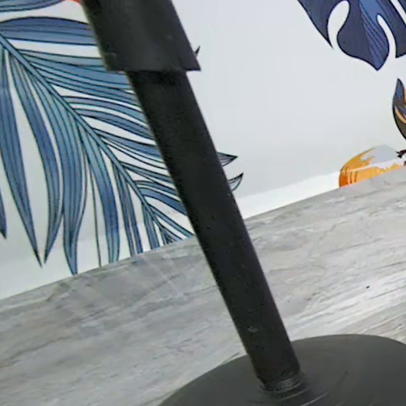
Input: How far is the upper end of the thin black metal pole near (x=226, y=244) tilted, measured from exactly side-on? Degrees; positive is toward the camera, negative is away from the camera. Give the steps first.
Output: Ends: upper (x=158, y=70); lower (x=283, y=389)
Axis, lower to upper (right, down, forward): [-0.24, -0.96, -0.13]
Result: 11
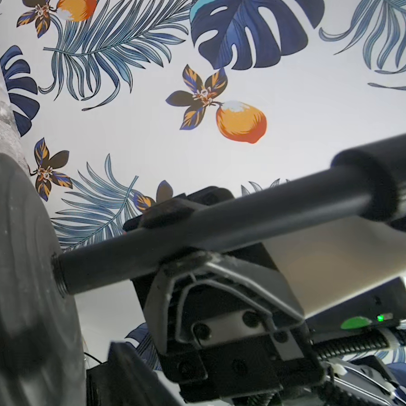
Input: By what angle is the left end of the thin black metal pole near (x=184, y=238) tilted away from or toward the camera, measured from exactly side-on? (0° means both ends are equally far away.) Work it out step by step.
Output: Ends: left (x=56, y=276); right (x=370, y=181)
Axis, right to left (right, down, forward): [-0.89, 0.31, -0.35]
Result: Toward the camera by 19 degrees.
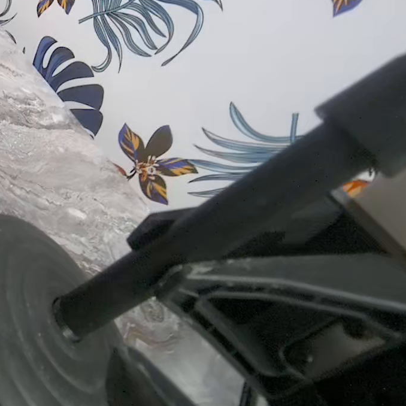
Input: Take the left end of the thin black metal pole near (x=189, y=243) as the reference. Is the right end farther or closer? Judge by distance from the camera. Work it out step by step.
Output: Ends: right (x=353, y=139); left (x=59, y=324)
Axis, left to right (right, down, forward): [0.79, -0.60, -0.12]
Result: Closer.
